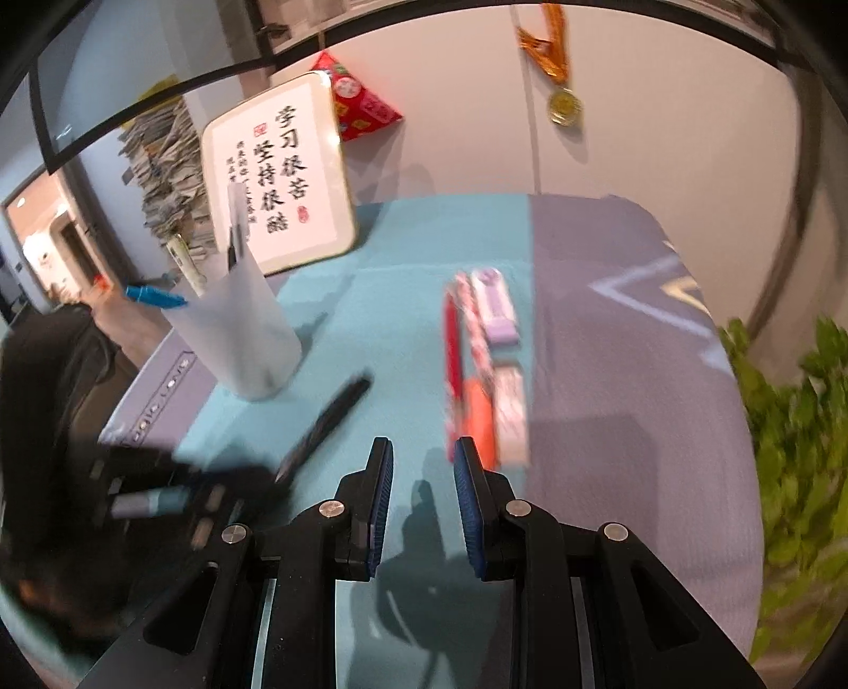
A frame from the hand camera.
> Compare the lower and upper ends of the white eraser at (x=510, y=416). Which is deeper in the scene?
Upper
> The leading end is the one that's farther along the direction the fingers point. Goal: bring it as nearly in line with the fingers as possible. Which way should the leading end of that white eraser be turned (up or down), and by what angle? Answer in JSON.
{"turn": "down", "degrees": 37}
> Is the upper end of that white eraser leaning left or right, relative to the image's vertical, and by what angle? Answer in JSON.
{"direction": "left", "degrees": 3}
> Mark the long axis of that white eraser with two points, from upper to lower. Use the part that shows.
(x=507, y=365) and (x=512, y=466)
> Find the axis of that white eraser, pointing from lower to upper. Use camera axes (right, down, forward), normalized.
(0.09, -0.75, 0.66)
